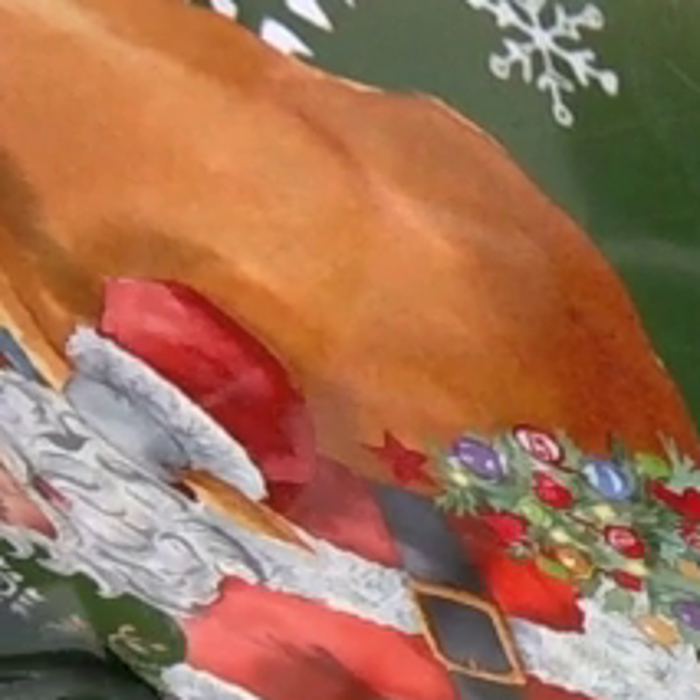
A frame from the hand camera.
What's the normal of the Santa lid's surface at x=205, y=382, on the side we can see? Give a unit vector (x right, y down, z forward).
(-0.57, 0.60, -0.56)
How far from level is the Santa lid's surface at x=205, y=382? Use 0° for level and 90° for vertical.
1°.
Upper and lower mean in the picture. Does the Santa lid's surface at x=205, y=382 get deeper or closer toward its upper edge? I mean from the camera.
Closer.
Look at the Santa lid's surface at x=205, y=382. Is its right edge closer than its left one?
Yes.
